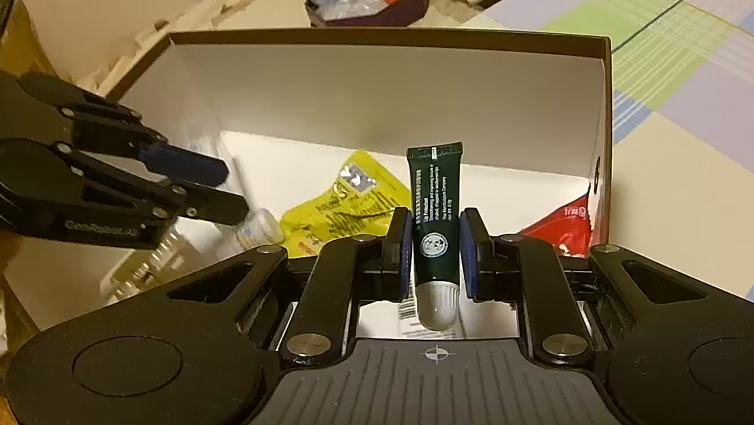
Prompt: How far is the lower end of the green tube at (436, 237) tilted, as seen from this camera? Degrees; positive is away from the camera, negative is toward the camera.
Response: -2

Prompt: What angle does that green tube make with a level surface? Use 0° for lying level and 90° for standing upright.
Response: 26 degrees

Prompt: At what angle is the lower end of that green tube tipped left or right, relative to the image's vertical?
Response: 2 degrees right

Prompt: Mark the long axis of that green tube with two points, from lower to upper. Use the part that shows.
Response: (439, 330) and (433, 143)

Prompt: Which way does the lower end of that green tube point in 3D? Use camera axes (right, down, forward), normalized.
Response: x=0.01, y=1.00, z=-0.09

